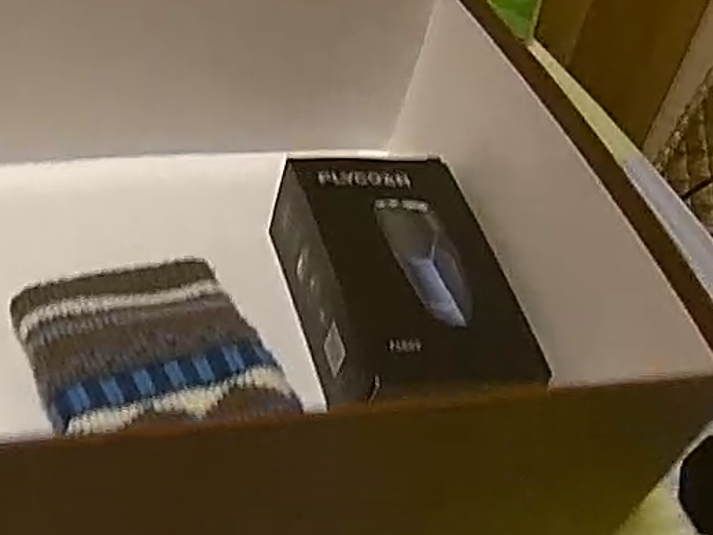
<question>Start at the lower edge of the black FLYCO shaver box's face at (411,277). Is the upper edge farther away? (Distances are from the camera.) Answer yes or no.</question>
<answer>Yes</answer>
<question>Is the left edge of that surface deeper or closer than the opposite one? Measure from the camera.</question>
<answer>Closer</answer>
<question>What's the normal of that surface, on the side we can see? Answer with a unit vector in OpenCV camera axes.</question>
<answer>(0.28, -0.70, -0.65)</answer>
